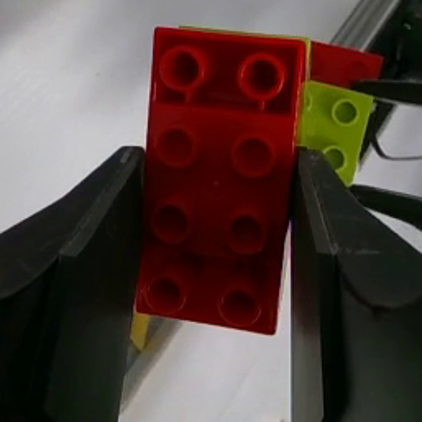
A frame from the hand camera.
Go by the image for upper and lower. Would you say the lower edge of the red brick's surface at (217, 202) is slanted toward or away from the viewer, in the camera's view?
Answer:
Away from the viewer
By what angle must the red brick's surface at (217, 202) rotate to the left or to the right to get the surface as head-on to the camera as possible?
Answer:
Turn it 8° to the right
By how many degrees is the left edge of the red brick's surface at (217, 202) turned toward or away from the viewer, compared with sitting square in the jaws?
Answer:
6° away from the viewer
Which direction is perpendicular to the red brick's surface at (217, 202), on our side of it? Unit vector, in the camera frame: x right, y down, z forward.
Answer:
(-0.15, 0.30, -0.94)
